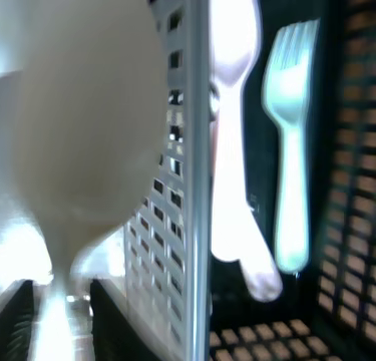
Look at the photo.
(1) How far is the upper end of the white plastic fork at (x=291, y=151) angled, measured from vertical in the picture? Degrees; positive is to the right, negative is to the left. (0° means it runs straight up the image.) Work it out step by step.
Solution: Ends: upper (x=287, y=25); lower (x=294, y=273)
Result: -2
